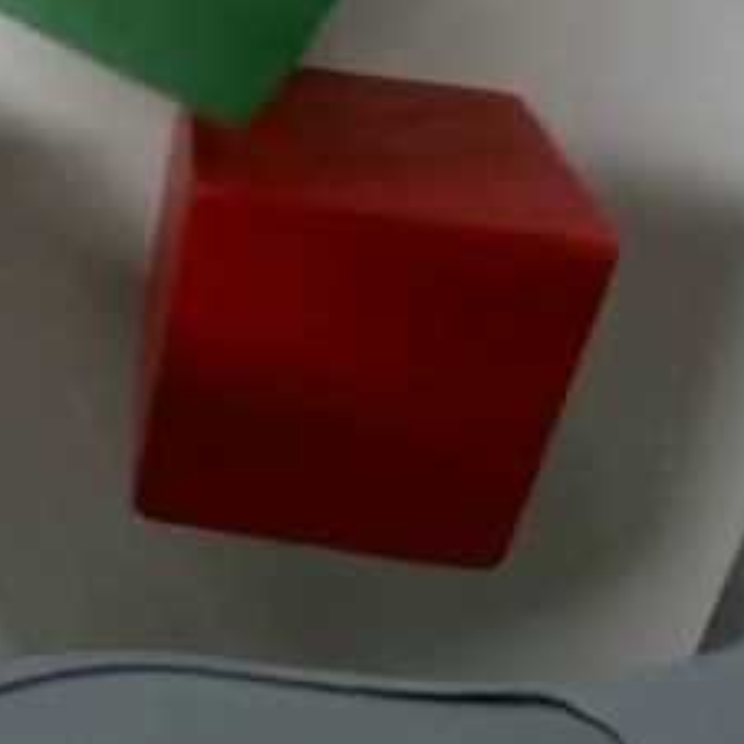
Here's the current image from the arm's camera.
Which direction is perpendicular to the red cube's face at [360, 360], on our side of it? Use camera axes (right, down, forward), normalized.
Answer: [0.18, 0.43, -0.89]
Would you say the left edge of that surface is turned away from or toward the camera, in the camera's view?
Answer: toward
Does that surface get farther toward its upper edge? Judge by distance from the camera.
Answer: no
